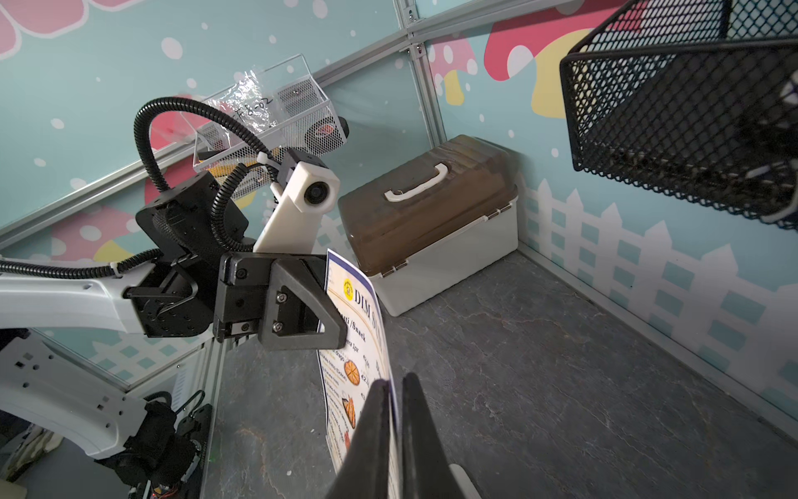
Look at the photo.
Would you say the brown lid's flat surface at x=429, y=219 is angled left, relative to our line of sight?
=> No
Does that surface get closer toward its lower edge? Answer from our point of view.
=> No
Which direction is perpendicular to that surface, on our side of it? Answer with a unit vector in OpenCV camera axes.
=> x=0.28, y=0.38, z=-0.88
